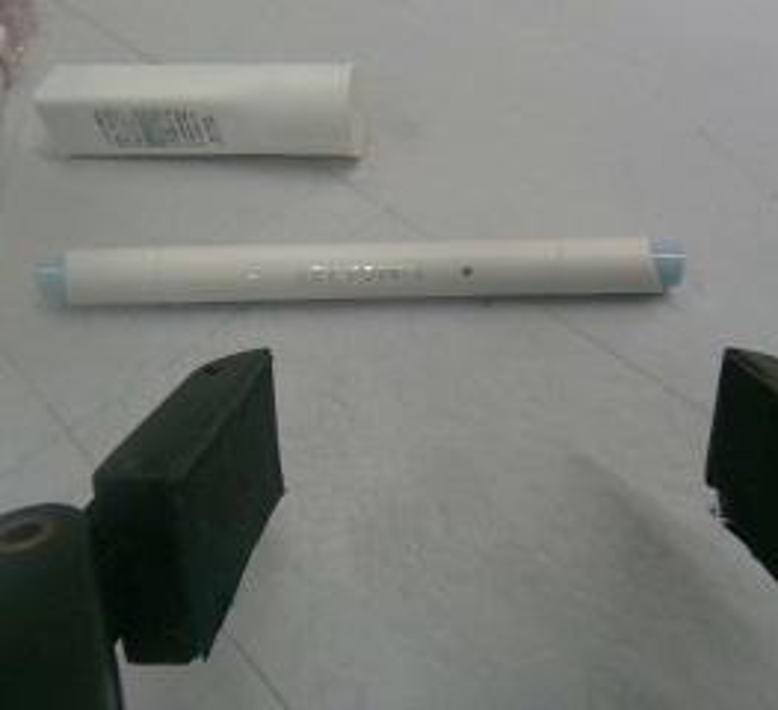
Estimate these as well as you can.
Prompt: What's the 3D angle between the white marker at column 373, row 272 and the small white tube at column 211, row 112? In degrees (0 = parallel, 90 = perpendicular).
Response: 6 degrees

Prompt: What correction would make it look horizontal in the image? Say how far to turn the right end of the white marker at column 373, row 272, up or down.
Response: turn it down by 1 degree

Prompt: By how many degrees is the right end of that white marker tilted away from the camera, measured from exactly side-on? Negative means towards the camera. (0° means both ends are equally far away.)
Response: -7

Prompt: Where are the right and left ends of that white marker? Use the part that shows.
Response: column 681, row 268 and column 36, row 278

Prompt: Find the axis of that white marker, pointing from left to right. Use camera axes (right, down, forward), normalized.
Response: x=1.00, y=-0.02, z=-0.07

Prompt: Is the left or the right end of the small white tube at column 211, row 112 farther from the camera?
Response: left

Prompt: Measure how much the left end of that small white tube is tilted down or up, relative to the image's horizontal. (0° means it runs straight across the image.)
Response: up by 1 degree

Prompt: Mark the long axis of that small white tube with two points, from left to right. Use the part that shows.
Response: column 36, row 110 and column 364, row 114

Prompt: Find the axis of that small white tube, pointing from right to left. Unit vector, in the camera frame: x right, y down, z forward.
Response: x=-0.99, y=-0.05, z=0.15

